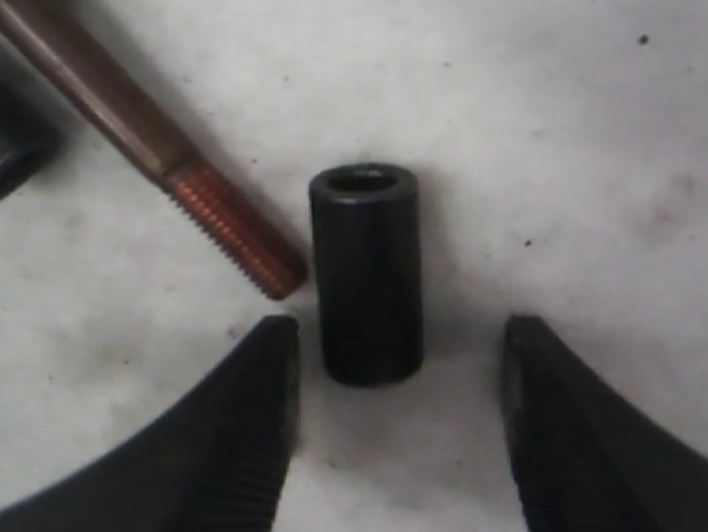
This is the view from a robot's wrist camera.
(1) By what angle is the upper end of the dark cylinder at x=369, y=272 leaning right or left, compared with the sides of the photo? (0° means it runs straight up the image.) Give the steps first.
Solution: Ends: upper x=363, y=164; lower x=374, y=385
Result: 3° left
